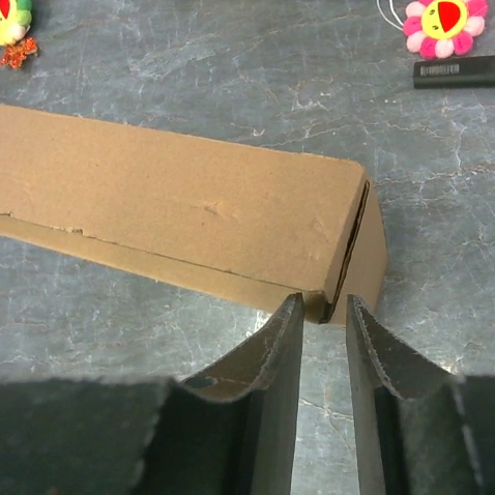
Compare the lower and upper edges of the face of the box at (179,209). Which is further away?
the upper edge
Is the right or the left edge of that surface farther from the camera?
the left edge
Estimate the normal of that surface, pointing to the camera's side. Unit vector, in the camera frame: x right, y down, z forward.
(-0.32, -0.37, -0.87)
